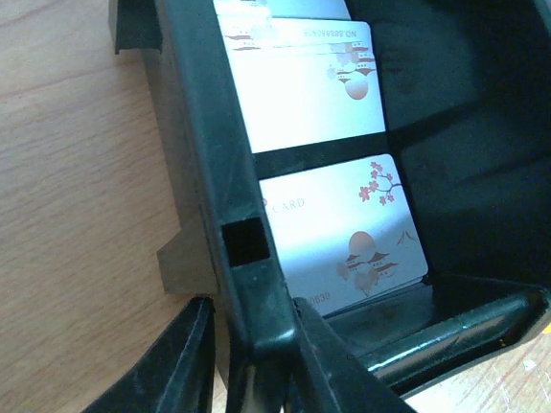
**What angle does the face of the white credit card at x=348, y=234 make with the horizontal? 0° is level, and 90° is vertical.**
2 degrees

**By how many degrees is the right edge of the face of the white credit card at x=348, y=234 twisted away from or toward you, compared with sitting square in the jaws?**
Away by 18 degrees

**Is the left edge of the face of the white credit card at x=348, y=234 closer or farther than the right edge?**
Closer

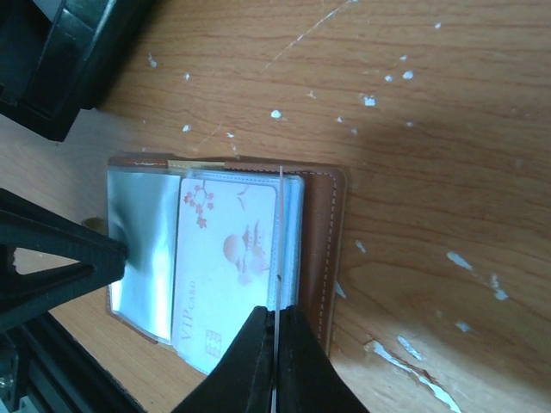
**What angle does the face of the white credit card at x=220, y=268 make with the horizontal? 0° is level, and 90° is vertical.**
1 degree

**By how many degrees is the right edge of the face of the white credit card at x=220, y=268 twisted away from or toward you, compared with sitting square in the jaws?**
Toward by 32 degrees

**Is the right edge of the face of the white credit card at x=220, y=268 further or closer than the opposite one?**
Closer

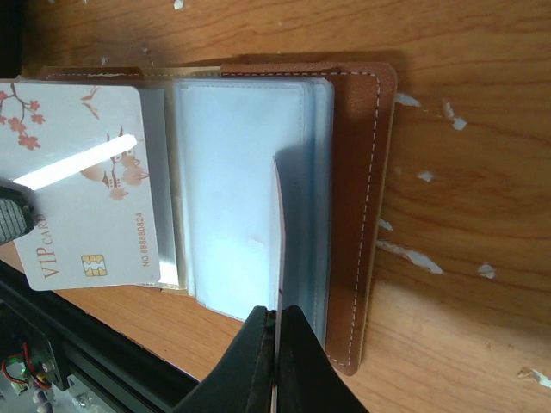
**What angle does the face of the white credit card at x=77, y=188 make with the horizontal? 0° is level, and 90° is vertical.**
45 degrees

